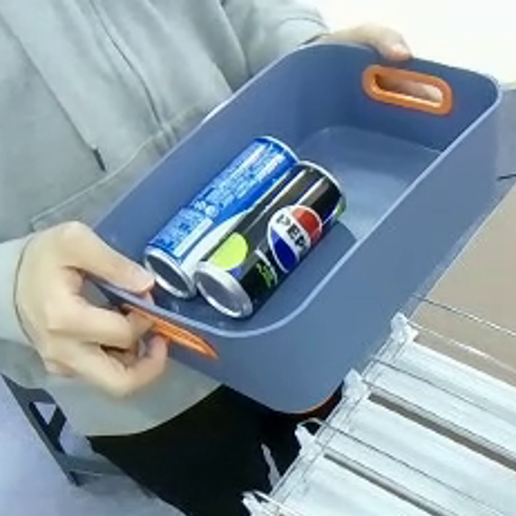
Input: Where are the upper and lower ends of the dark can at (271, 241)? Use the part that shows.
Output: (333, 178) and (211, 305)
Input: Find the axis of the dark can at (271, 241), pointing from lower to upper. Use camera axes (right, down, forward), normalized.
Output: [0.61, -0.65, 0.45]
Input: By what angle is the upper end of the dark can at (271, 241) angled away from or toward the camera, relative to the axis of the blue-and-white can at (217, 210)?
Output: 3 deg away from the camera.
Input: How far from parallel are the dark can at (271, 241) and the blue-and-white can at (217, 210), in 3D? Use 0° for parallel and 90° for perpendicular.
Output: 3 deg.
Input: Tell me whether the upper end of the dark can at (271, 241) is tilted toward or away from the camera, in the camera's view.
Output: Away from the camera.
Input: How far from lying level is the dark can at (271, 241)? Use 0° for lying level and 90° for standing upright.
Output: 2 deg.
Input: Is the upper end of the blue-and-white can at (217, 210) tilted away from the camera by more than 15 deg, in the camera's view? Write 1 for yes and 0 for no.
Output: 1
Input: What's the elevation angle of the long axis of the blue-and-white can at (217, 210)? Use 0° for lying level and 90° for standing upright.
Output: 0 deg.
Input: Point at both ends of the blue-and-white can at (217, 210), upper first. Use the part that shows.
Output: (284, 143) and (152, 278)
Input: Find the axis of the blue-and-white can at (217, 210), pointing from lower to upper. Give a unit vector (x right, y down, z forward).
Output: [0.61, -0.68, 0.41]
